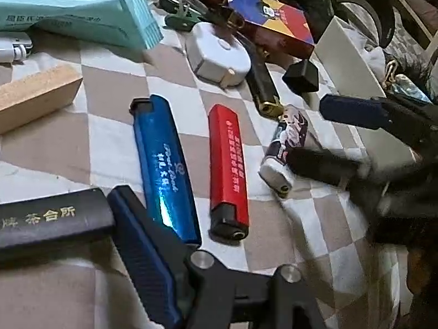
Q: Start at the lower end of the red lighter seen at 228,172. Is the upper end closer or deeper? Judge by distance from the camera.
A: Deeper
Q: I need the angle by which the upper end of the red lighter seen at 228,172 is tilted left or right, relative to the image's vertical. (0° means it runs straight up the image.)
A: 4 degrees left
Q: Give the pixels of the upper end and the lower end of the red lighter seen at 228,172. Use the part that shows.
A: 219,103 and 230,242
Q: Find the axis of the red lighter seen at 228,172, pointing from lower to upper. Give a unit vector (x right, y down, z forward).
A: (-0.08, -0.77, 0.63)
